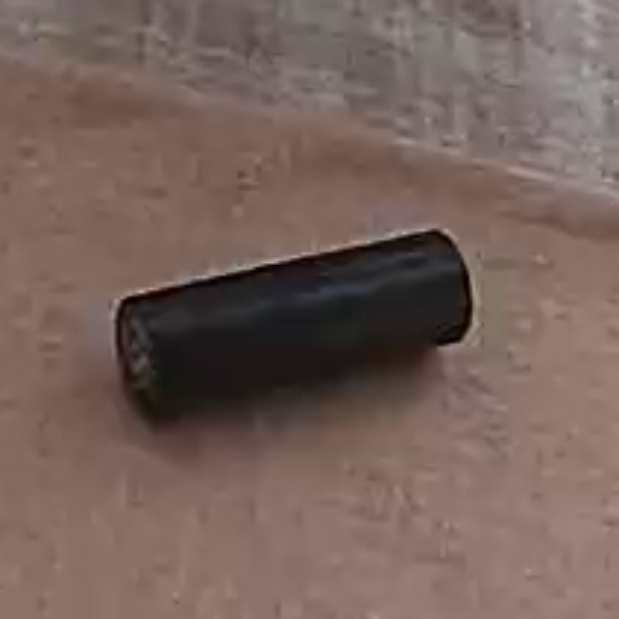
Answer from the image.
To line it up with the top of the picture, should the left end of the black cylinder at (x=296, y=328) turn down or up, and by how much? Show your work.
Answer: Ends: left (x=117, y=372); right (x=474, y=283)
Result: Turn it up by 14 deg.
